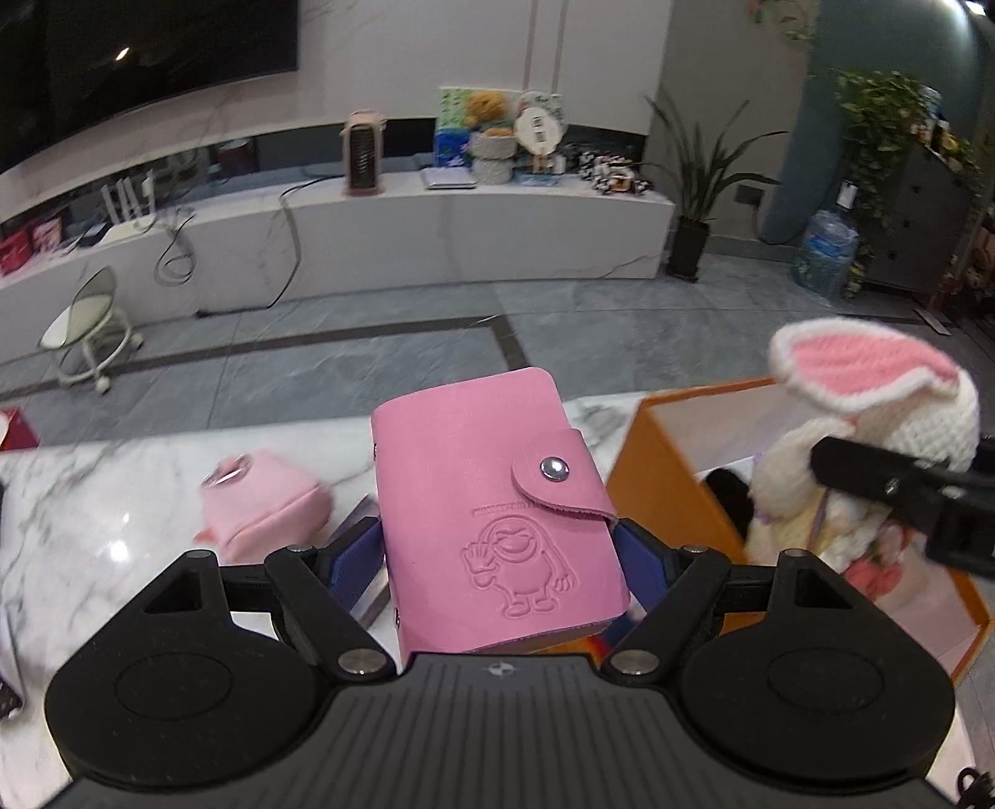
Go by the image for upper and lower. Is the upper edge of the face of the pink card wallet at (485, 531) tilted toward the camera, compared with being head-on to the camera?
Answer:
No.
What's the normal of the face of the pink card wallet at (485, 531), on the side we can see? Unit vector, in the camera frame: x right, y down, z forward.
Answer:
(-0.08, -0.59, -0.81)
